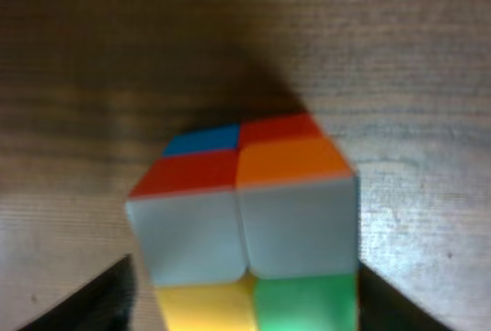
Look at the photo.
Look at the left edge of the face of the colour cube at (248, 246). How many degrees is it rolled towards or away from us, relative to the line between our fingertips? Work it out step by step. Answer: Normal (right, down, forward): x=-0.04, y=0.35, z=-0.93
Line between the fingertips: x=1.00, y=0.01, z=0.05
Result: Away by 5°
